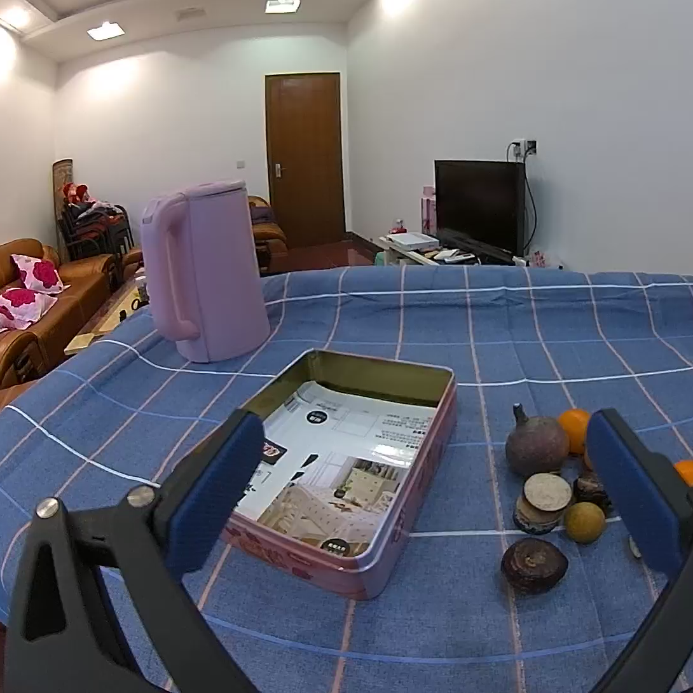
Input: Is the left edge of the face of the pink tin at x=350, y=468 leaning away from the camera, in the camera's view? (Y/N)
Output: Y
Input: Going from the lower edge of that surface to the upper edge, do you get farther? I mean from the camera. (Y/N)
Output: Y
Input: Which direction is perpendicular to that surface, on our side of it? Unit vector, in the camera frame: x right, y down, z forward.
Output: (-0.09, -0.88, -0.46)
